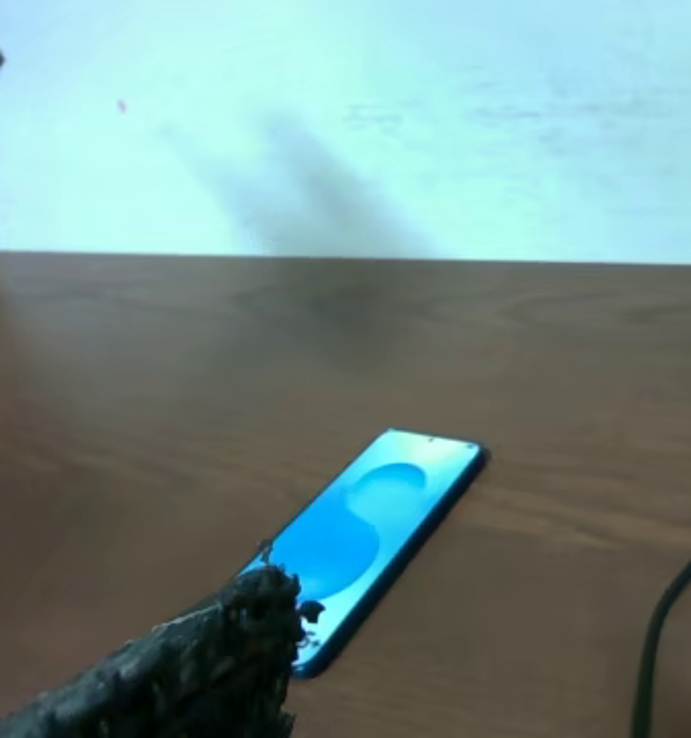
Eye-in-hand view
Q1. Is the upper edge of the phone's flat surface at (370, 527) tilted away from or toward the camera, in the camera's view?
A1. Away.

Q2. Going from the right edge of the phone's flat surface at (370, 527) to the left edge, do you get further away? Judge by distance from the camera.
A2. Yep.

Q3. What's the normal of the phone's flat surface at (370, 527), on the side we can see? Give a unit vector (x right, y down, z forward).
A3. x=-0.27, y=-0.85, z=-0.45

